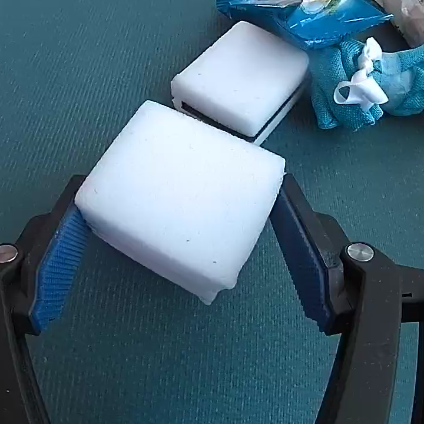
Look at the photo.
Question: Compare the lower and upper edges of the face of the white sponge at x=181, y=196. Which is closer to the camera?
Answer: The lower edge

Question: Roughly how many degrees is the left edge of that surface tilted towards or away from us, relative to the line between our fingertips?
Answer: Towards us by 2°

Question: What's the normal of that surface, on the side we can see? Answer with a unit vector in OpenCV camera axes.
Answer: [0.11, -0.30, -0.95]

